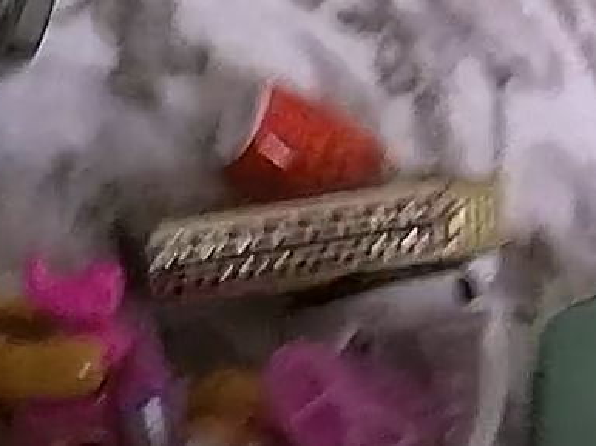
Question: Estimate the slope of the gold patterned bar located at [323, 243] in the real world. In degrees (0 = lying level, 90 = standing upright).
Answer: 16 degrees

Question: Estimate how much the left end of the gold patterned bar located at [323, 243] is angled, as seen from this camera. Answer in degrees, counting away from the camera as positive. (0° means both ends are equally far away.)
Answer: -28

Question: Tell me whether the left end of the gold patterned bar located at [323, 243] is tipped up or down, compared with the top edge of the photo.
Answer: Down

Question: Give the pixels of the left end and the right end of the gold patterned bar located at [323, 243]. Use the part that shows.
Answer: [143, 274] and [503, 216]

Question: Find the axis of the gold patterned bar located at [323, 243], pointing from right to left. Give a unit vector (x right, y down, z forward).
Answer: [-0.89, 0.16, -0.42]

